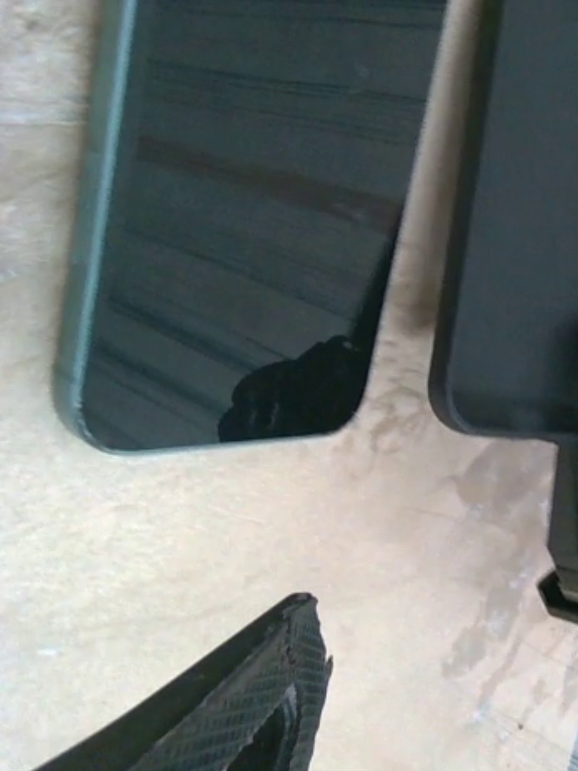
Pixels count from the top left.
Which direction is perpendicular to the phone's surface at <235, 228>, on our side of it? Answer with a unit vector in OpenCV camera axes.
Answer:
[0.62, 0.27, -0.73]
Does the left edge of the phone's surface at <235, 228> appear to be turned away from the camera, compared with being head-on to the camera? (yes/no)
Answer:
No
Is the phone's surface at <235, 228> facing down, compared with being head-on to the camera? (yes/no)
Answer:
Yes
